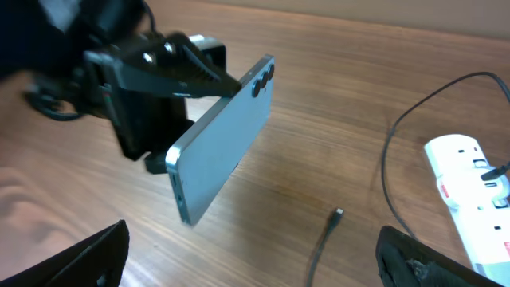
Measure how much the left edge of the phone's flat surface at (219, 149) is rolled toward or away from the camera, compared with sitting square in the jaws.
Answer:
66 deg toward.
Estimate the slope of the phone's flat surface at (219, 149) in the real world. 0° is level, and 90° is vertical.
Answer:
88 deg.
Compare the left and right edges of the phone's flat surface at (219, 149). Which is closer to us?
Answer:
Left.
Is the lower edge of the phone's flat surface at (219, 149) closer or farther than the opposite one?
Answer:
Farther.
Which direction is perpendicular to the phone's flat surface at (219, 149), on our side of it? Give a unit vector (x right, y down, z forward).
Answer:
x=0.91, y=0.29, z=-0.29
